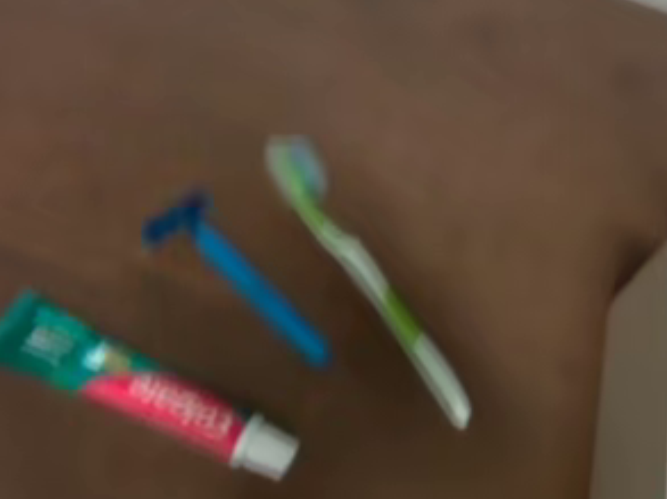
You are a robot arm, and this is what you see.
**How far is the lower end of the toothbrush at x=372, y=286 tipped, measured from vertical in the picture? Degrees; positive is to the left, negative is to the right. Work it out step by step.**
Ends: lower x=472, y=420; upper x=266, y=142
Result: -37

